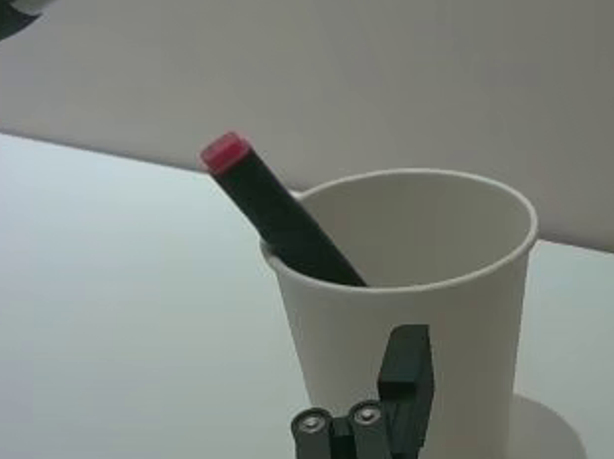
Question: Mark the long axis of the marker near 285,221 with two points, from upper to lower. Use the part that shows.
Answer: 214,142 and 353,296

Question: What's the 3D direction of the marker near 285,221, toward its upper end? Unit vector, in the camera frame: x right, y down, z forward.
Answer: [-0.59, -0.69, -0.43]

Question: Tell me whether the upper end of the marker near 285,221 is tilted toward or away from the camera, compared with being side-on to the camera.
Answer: Toward the camera.

